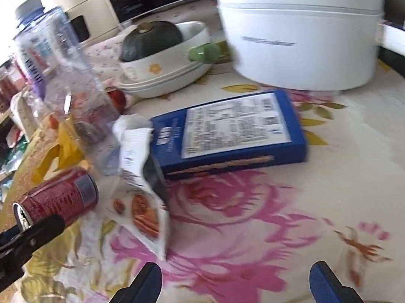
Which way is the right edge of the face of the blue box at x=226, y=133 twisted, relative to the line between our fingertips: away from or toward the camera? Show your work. Normal (right, down, forward): (-0.27, -0.67, -0.69)
Line between the fingertips: (0.99, -0.01, -0.14)
Result: Toward the camera.
